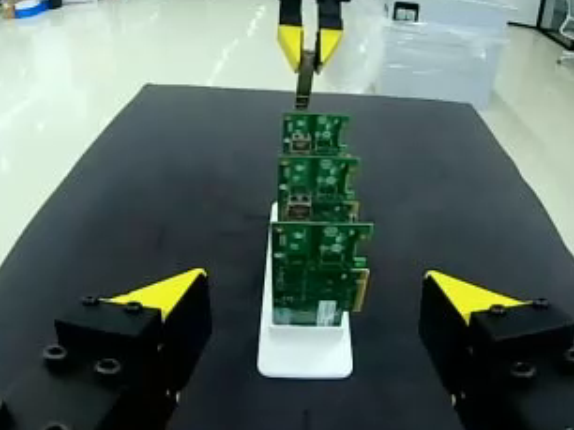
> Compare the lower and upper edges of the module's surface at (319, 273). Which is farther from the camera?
lower
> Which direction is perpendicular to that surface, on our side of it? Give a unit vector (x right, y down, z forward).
(-0.02, 0.65, -0.76)
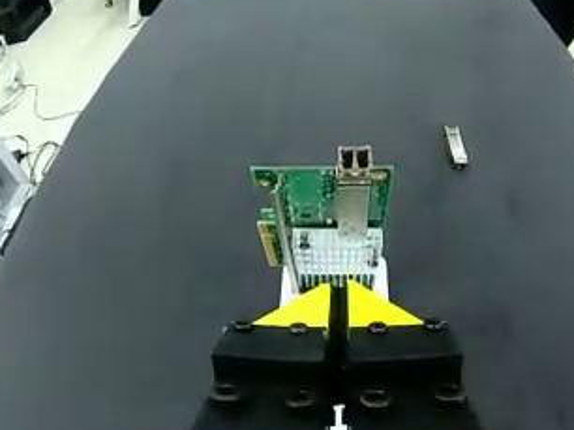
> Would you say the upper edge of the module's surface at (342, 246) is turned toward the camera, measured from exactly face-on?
yes
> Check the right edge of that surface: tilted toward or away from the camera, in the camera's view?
toward
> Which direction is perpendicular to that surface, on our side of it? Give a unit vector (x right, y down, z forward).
(-0.19, 0.72, -0.66)
